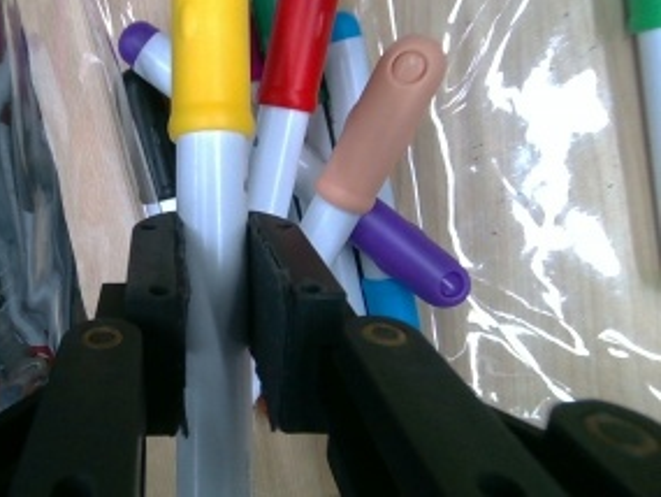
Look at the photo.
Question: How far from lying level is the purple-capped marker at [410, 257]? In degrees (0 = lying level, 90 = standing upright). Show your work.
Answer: Ends: left [360, 218]; right [464, 299]
Axis, right to left (right, down, forward): x=-0.75, y=-0.60, z=-0.28
Up: x=0.14, y=0.25, z=-0.96
Result: 1°.

